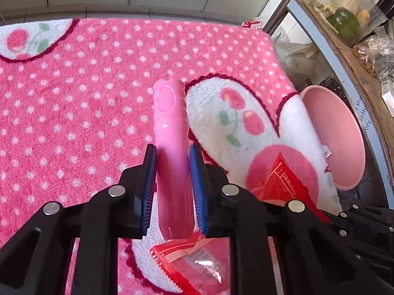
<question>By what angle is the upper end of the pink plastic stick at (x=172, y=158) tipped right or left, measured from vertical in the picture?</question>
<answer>3 degrees left</answer>
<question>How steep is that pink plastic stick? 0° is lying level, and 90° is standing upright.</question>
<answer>9 degrees</answer>
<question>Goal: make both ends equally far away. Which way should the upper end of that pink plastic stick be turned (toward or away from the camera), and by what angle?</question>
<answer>Turn it 6 degrees toward the camera</answer>
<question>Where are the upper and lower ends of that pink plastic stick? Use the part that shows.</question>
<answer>(x=167, y=77) and (x=177, y=239)</answer>
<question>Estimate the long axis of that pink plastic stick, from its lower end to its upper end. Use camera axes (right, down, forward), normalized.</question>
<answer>x=-0.09, y=-0.99, z=0.14</answer>
